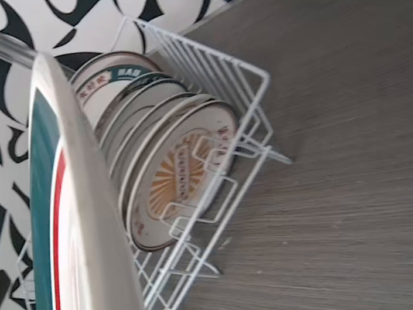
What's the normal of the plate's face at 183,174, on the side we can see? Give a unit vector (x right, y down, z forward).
[0.59, 0.43, -0.68]

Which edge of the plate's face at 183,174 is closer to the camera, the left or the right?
the left edge

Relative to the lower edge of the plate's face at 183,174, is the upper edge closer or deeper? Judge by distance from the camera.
closer

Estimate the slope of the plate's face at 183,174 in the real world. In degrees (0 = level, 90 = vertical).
85 degrees

